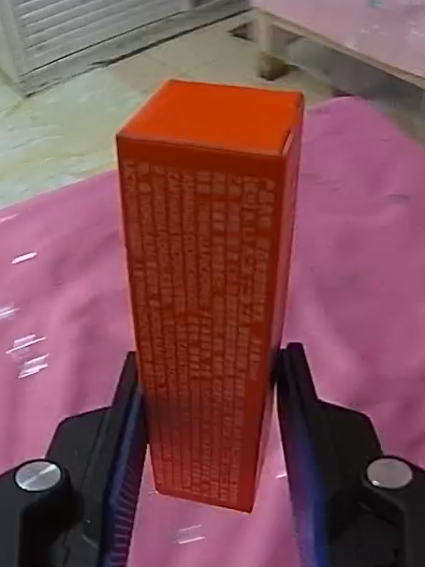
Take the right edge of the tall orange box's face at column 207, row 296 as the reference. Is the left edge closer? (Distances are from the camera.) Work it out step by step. Normal (right, down, forward): [-0.24, 0.60, -0.76]
Result: Nope
